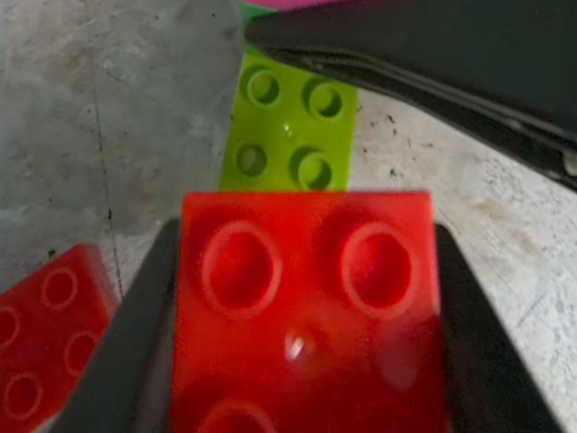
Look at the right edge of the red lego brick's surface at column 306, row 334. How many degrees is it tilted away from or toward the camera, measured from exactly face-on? away from the camera by 3°
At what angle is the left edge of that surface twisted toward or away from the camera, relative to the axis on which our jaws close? toward the camera by 3°
